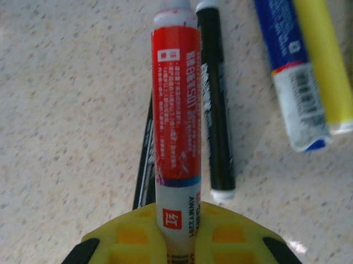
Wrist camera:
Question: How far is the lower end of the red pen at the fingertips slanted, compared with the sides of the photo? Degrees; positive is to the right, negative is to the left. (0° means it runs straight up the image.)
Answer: 1

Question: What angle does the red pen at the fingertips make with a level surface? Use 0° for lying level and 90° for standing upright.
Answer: 4 degrees

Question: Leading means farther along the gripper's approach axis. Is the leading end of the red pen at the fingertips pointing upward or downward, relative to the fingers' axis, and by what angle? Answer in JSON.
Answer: {"direction": "up", "degrees": 71}

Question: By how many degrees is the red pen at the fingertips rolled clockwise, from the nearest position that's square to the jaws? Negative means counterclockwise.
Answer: 0

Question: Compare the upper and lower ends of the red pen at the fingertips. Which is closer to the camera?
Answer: Upper

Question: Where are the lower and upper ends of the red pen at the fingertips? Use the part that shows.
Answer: 178,263 and 175,0

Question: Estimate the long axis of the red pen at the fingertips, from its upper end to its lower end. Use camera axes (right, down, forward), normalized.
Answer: x=0.01, y=0.99, z=0.11

